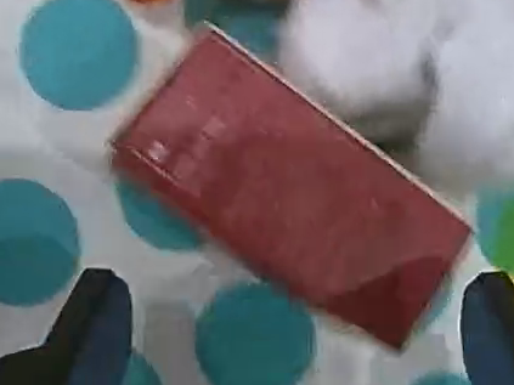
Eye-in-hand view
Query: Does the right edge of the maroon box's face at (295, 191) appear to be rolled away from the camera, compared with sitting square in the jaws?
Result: Yes
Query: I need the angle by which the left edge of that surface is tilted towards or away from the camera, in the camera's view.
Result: 14° towards the camera
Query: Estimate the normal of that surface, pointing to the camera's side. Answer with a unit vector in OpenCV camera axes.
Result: (0.20, -0.01, -0.98)
